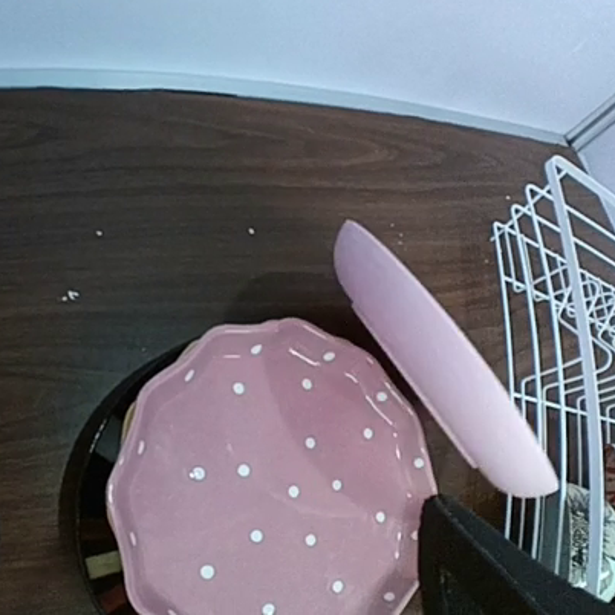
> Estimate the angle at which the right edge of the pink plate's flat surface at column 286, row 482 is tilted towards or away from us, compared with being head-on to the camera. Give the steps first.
Normal (right, down, forward): [0.53, -0.31, -0.79]
Result: 30° away from us
